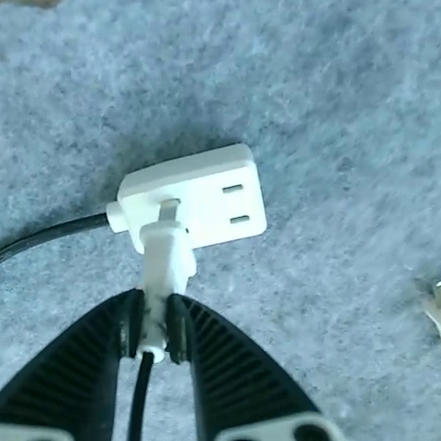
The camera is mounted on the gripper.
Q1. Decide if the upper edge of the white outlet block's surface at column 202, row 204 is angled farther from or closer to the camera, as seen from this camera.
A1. closer to the camera

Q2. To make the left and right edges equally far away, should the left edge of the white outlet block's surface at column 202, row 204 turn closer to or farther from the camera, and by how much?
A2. turn it 5 deg closer to the camera

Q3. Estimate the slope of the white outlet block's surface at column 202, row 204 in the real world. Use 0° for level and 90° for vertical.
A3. 5 deg

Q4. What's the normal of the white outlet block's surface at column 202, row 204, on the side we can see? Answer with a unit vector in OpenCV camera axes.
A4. [-0.03, 0.53, -0.84]

